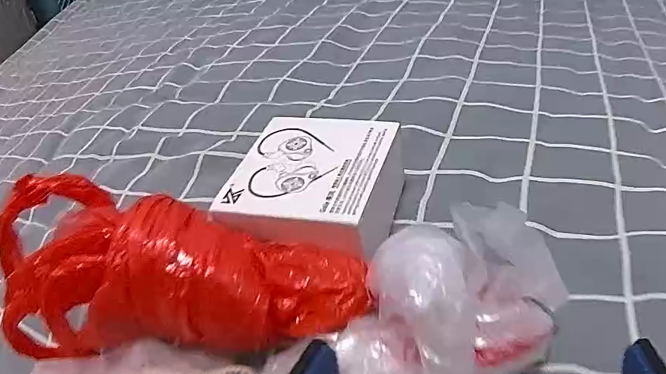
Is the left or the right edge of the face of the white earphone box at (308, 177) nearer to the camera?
The right edge
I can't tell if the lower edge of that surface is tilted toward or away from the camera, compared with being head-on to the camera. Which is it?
Toward the camera
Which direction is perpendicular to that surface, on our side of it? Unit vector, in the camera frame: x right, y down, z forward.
x=-0.18, y=-0.75, z=-0.63
